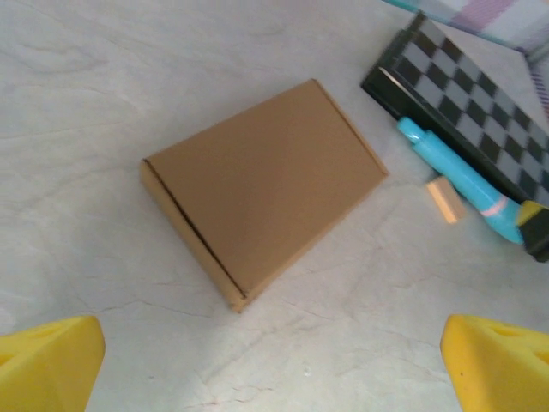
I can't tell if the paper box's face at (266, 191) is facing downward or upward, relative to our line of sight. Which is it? upward
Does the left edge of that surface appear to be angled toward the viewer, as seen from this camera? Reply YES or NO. YES
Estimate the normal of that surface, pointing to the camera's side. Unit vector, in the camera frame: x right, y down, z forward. [0.40, -0.32, -0.86]
